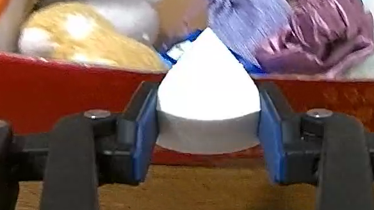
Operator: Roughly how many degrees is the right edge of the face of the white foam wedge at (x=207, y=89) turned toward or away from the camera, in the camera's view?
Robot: toward the camera by 1 degree
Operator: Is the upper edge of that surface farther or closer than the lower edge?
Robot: farther
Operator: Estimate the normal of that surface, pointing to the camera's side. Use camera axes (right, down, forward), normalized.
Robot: [-0.04, -0.73, -0.68]
